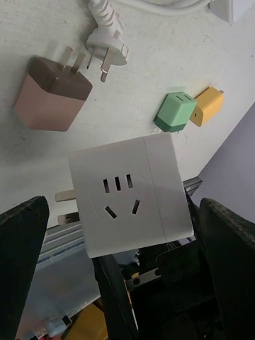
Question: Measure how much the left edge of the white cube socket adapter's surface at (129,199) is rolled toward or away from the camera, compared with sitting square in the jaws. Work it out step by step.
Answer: Normal (right, down, forward): x=-0.04, y=-0.07, z=-1.00
Line between the fingertips: x=1.00, y=0.00, z=-0.03
Result: away from the camera by 1 degree

